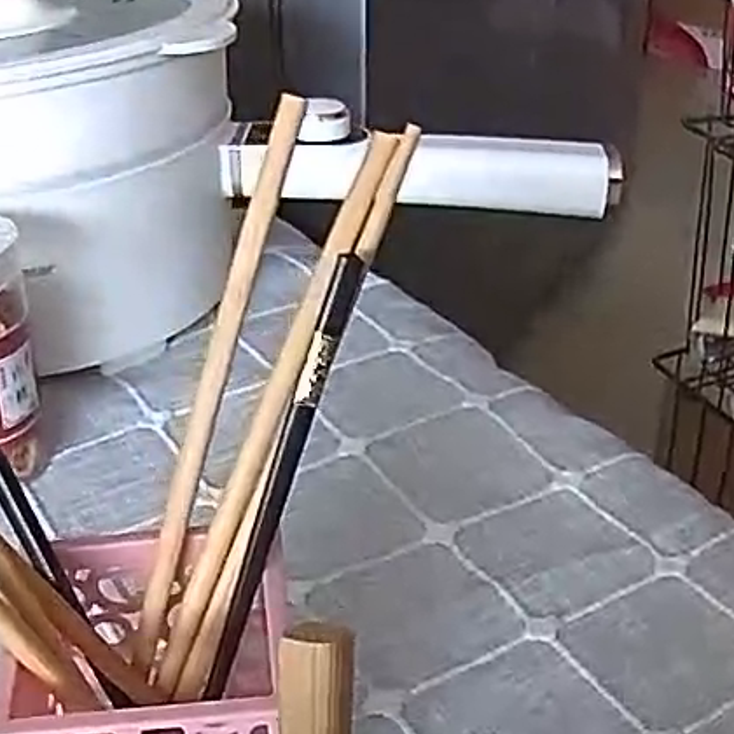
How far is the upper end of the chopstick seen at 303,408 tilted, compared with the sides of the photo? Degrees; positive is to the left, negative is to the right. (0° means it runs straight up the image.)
-20

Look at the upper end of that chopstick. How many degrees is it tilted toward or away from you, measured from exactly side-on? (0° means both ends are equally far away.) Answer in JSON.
{"direction": "toward", "degrees": 8}

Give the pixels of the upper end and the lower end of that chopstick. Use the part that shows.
408,124 and 201,694

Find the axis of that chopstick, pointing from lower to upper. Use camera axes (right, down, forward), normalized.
(0.35, -0.94, -0.07)

